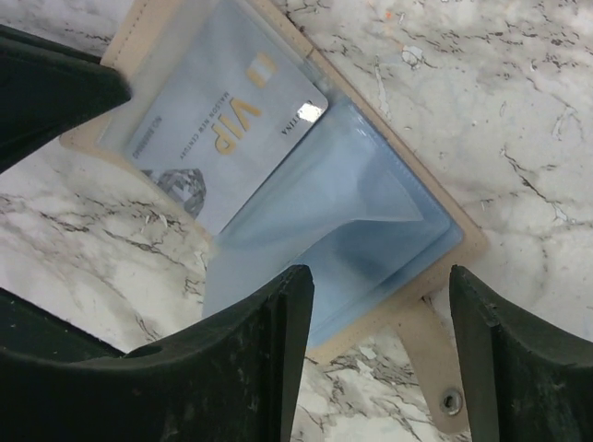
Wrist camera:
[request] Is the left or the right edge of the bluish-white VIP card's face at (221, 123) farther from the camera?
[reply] Left.
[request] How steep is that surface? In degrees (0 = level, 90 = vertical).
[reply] 2 deg.
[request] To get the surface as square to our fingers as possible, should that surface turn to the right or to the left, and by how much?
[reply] Turn it 12 deg right.
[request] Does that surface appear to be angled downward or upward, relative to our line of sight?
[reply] Down.
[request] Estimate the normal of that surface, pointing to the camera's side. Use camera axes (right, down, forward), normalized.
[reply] x=-0.40, y=0.35, z=-0.84
